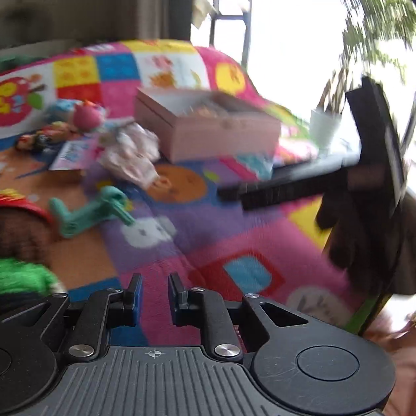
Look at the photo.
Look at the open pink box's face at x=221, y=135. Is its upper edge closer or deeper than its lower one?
Closer

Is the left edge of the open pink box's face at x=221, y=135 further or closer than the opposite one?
Closer

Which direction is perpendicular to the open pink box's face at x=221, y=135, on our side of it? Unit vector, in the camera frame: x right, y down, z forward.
(0.48, 0.57, -0.67)

